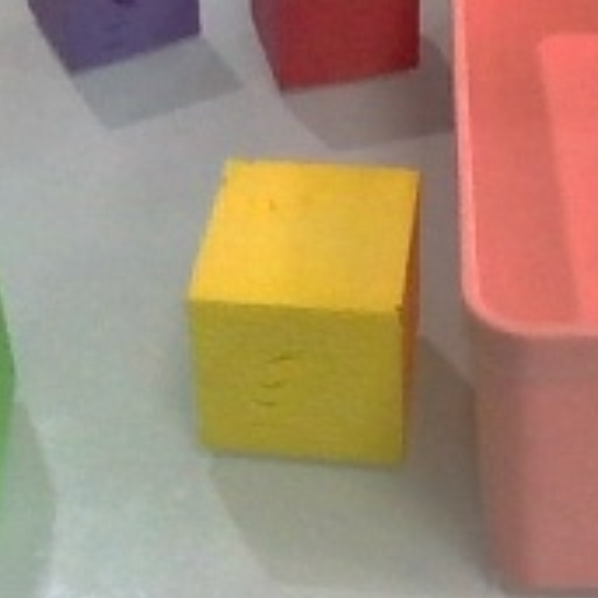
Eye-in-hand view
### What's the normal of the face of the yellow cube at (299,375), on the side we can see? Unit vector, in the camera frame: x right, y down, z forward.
x=-0.17, y=0.69, z=-0.71

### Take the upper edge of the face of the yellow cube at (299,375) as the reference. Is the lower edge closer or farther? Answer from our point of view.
farther

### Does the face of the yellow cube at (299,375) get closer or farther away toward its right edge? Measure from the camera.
closer

